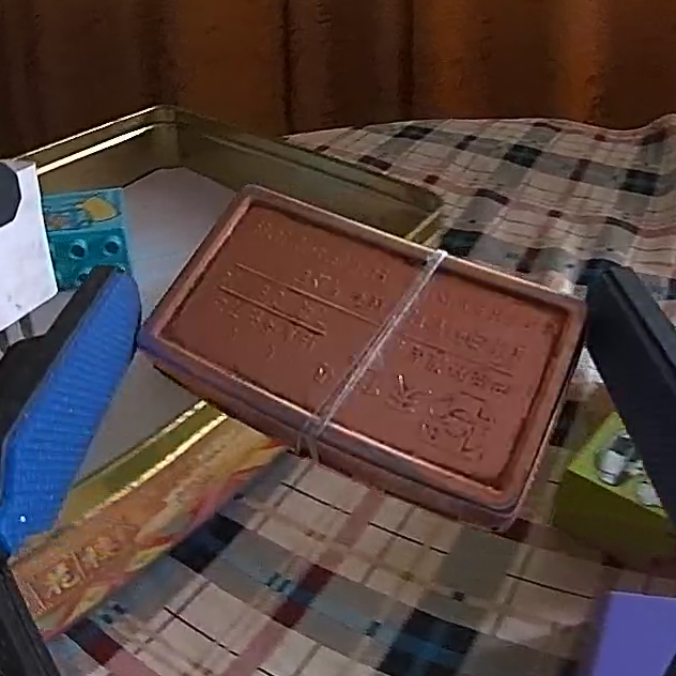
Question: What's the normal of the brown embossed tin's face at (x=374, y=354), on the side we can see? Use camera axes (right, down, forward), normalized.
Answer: (-0.09, -0.44, -0.89)

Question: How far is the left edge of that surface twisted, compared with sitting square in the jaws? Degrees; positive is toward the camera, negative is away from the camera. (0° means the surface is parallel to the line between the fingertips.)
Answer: -4

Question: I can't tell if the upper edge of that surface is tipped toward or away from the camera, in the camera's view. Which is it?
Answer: Away

